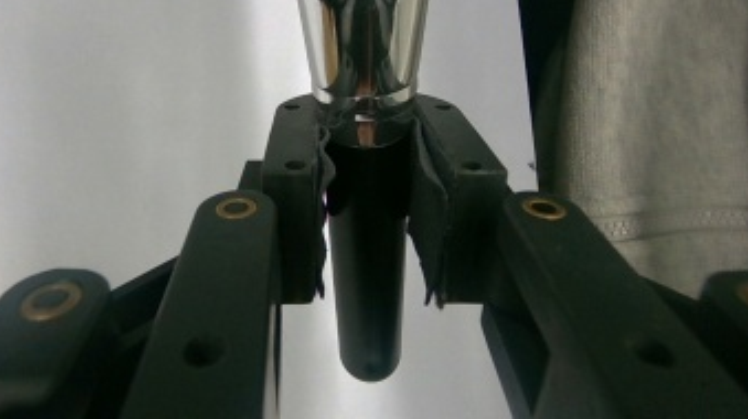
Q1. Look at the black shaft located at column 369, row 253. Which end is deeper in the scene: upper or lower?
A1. lower

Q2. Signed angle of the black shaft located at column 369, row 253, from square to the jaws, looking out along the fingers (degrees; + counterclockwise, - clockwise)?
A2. 3

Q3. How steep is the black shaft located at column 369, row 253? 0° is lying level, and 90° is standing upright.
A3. 33°

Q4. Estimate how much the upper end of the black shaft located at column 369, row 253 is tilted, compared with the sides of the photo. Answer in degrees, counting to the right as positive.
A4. -1

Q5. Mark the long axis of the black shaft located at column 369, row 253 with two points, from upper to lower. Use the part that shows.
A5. column 367, row 137 and column 370, row 380

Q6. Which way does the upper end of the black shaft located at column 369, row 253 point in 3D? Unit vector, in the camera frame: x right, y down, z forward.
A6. x=0.00, y=-0.85, z=-0.53

